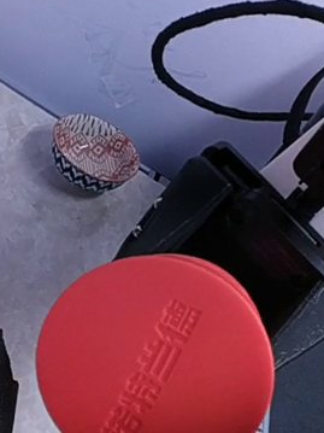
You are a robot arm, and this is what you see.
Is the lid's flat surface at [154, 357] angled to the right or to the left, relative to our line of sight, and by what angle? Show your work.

Normal (right, down, forward): x=-0.20, y=-0.16, z=-0.97
Result: 12° left

